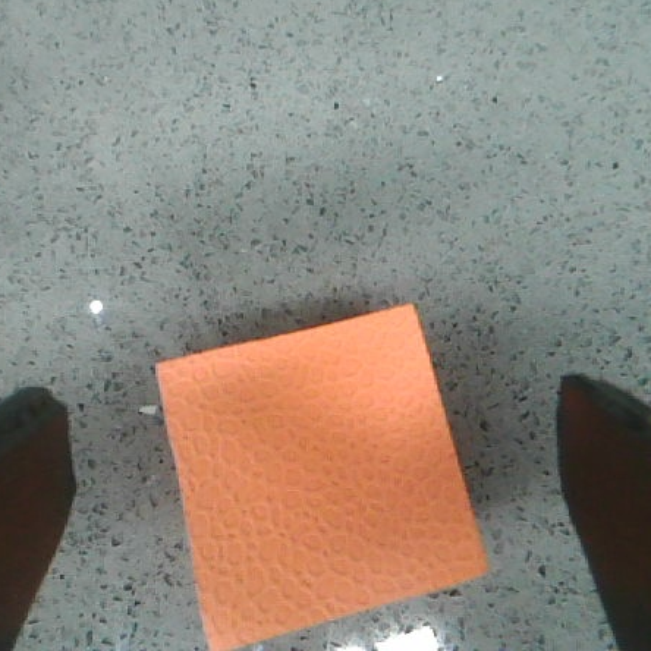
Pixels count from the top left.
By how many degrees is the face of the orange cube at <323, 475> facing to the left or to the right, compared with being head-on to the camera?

3 degrees right

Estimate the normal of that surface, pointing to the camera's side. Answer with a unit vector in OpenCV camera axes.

[0.06, -0.21, -0.98]

